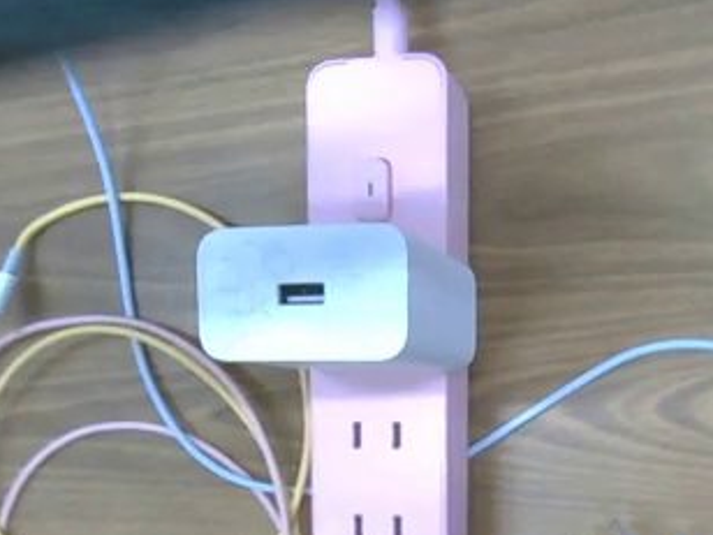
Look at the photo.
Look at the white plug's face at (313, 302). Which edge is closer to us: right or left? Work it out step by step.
Normal (right, down, forward): x=-0.40, y=-0.13, z=-0.91
Result: The right edge
